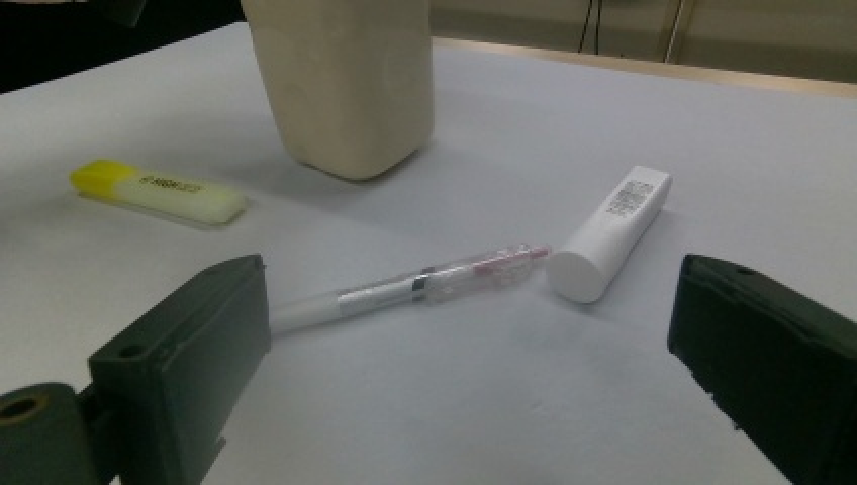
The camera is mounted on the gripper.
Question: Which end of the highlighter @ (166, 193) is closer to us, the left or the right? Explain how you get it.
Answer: Ends: left (72, 172); right (244, 211)
Axis, right to left (right, down, forward): x=-0.93, y=-0.20, z=0.30
Result: Right

